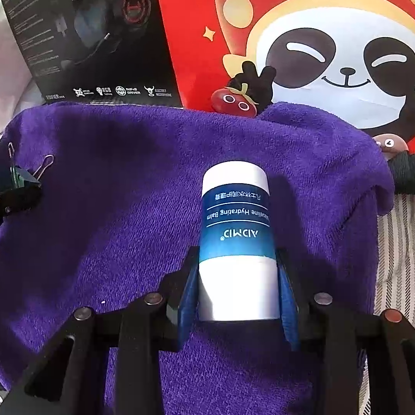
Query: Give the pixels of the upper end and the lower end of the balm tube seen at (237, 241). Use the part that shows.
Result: (236, 161) and (238, 320)
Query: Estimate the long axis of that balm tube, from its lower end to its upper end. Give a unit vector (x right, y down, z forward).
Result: (0.05, -0.88, 0.47)
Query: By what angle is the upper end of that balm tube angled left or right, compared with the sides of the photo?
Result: 1 degree left
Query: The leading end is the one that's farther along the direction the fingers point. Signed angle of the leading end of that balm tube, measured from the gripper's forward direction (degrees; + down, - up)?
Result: -44
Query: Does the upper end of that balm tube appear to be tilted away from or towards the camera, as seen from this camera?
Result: away
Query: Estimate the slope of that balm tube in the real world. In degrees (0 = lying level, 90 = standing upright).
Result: 2 degrees
